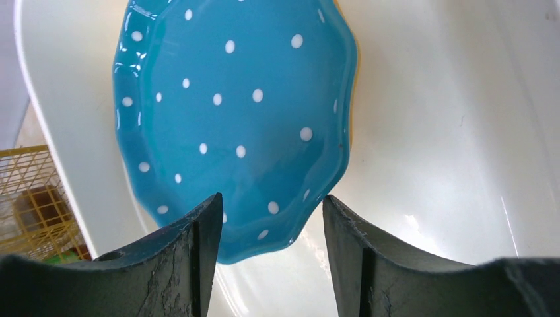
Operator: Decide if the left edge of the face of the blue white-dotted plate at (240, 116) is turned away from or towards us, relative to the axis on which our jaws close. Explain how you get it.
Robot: Normal (right, down, forward): x=-0.49, y=0.12, z=-0.86
Line between the fingertips: x=1.00, y=0.01, z=0.01
Result: away from us
